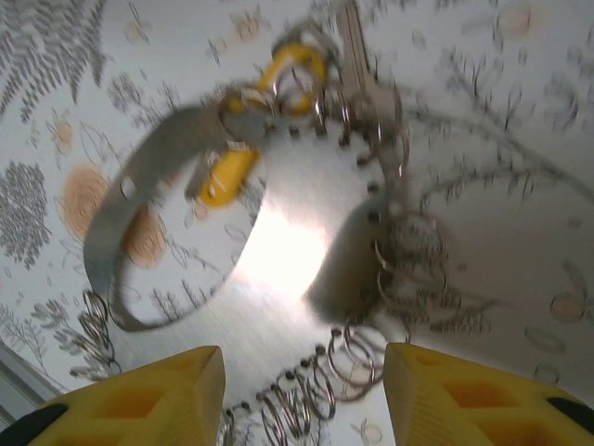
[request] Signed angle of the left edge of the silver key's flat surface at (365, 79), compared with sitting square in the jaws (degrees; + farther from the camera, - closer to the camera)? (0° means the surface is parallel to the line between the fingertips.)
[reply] 23
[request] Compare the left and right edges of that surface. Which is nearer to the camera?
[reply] the right edge
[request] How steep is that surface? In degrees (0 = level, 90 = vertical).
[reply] 0 degrees
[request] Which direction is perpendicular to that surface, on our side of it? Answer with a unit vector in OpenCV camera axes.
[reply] x=-0.40, y=0.07, z=-0.91
